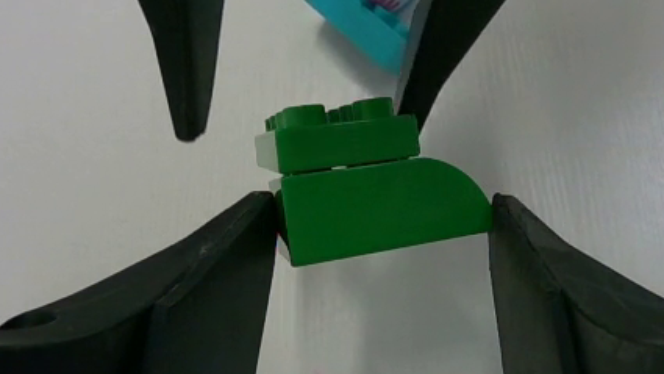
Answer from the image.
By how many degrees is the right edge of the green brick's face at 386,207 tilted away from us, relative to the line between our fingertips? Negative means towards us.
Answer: 17
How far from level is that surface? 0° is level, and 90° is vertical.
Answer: 25 deg
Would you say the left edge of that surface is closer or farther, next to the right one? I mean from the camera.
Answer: closer
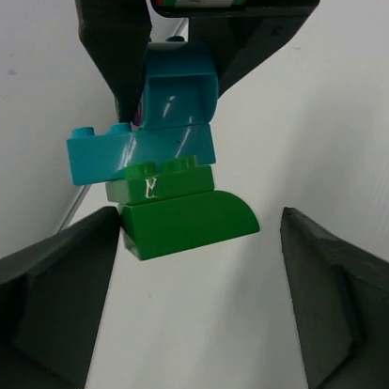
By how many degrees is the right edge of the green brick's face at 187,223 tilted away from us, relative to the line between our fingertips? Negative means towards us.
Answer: 13
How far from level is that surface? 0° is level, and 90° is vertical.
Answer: 50 deg
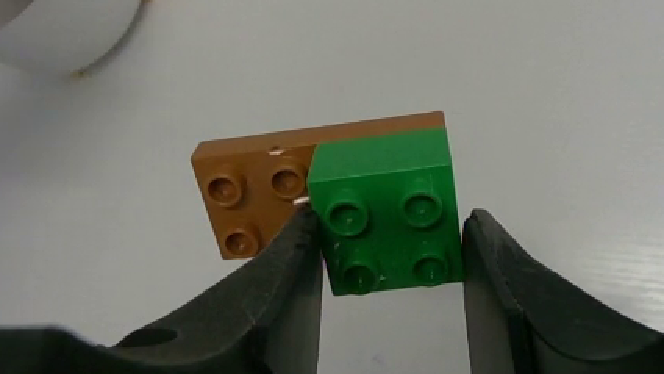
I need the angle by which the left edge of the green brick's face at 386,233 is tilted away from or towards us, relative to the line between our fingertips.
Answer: 1 deg away from us
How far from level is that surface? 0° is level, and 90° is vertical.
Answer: 39 deg
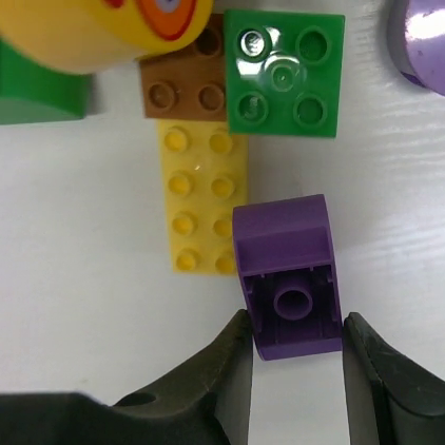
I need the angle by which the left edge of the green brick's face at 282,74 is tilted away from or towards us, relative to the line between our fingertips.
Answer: 6 deg towards us
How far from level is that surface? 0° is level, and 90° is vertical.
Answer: 10 deg
